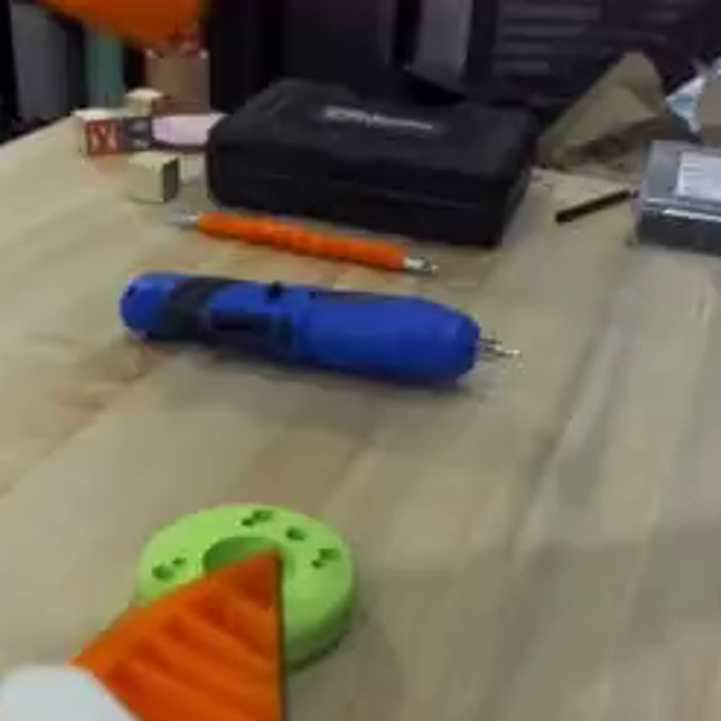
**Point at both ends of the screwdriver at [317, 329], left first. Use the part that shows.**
[121, 298] and [514, 360]

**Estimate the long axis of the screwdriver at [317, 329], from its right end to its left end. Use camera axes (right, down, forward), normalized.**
[-0.97, -0.16, 0.18]

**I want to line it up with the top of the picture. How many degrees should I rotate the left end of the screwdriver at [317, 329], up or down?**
Turn it down by 9°

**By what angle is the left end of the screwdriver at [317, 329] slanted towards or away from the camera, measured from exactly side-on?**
Away by 13°

